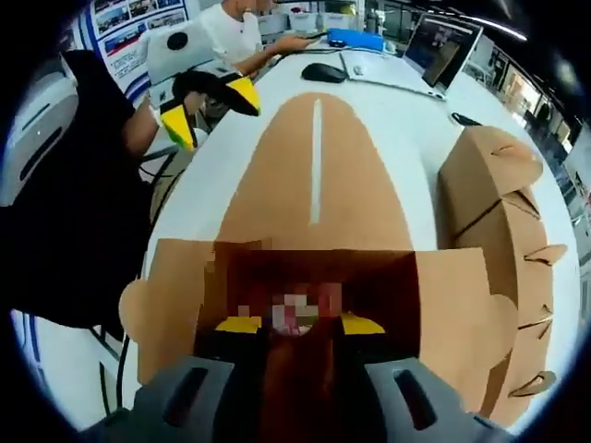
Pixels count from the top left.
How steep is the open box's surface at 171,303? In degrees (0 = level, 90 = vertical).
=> 2 deg
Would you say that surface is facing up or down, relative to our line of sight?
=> Up
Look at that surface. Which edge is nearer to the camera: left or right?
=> Right
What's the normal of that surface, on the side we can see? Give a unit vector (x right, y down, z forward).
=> x=-0.13, y=-0.47, z=-0.87
